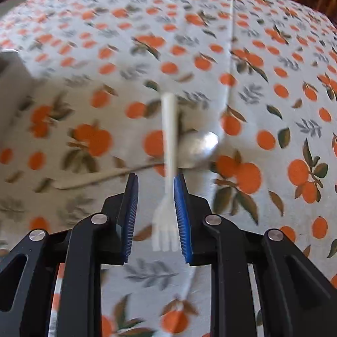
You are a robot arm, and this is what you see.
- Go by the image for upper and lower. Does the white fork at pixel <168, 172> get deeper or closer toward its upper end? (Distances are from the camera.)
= deeper
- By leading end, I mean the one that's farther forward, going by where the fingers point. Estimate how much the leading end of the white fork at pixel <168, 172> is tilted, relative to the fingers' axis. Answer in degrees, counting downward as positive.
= -47
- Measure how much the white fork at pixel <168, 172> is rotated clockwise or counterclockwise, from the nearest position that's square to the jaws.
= clockwise by 5 deg
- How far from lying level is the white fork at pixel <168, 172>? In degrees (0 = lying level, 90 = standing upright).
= 4 deg
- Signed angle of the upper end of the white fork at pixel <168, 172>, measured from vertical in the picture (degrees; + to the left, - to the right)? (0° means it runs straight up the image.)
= -3
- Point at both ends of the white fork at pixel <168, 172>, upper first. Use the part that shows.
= <171, 92> and <164, 251>
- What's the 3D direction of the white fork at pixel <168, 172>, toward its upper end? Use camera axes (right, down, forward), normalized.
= x=0.04, y=-0.95, z=0.31
